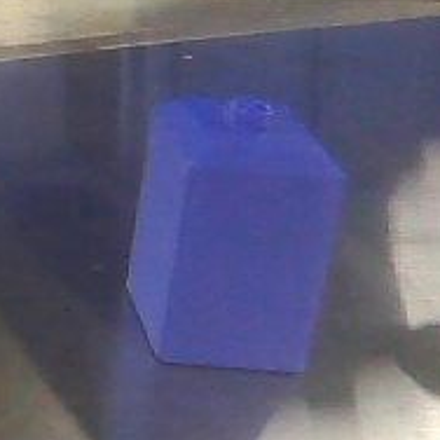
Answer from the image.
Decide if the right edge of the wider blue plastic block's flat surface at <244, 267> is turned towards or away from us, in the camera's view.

Away from us

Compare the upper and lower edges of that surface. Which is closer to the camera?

The upper edge

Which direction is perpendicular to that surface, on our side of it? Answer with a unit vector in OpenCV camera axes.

x=0.24, y=0.47, z=-0.85

